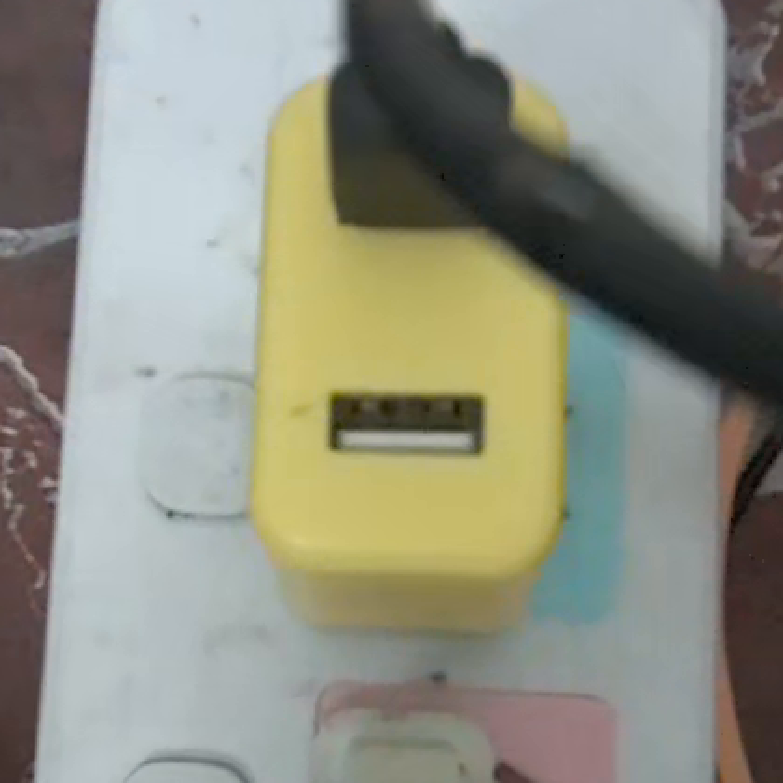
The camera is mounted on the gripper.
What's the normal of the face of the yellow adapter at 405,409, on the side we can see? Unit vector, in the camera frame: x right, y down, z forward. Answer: [-0.02, -0.23, -0.97]
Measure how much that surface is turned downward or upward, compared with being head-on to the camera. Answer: 12 degrees up
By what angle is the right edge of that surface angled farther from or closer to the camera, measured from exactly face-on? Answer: 1 degree closer
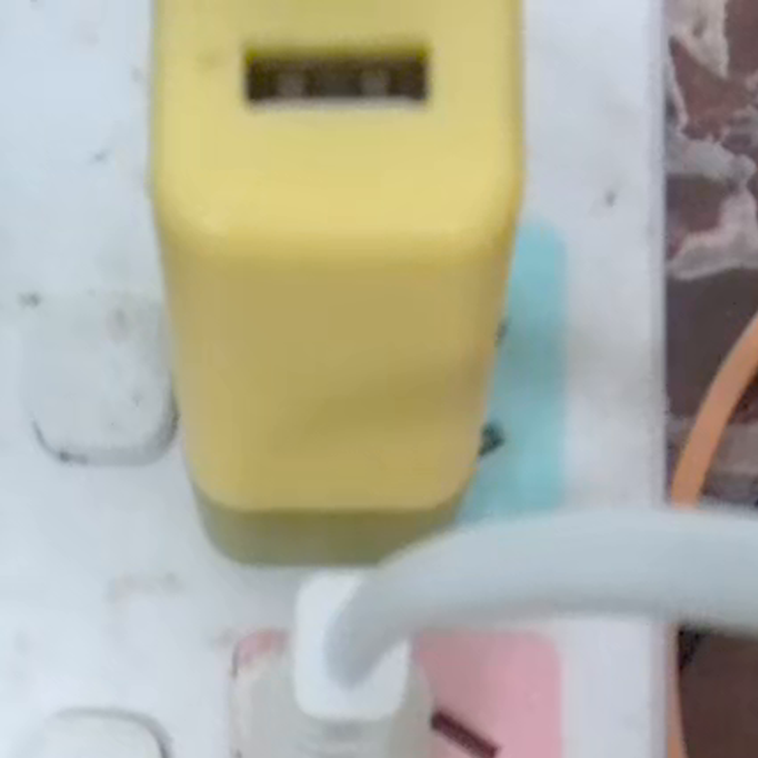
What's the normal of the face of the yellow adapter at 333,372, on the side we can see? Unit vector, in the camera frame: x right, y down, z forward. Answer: [0.00, 0.84, -0.54]
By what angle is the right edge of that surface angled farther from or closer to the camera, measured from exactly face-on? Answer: 1 degree closer
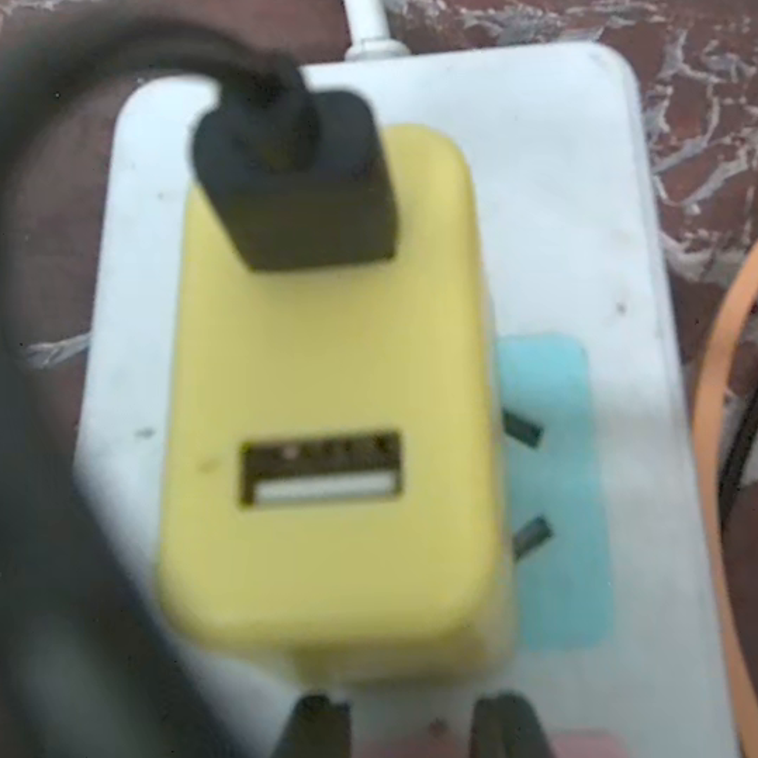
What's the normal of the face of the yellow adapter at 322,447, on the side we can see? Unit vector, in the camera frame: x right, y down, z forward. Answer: [-0.13, -0.26, -0.96]
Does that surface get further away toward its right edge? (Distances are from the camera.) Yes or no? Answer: No
